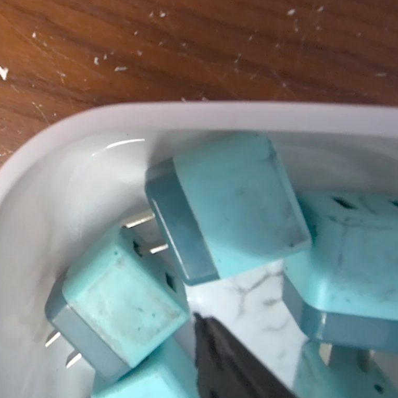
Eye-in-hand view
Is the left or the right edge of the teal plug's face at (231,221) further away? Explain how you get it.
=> Normal (right, down, forward): (0.17, 0.30, -0.94)
Result: Right.
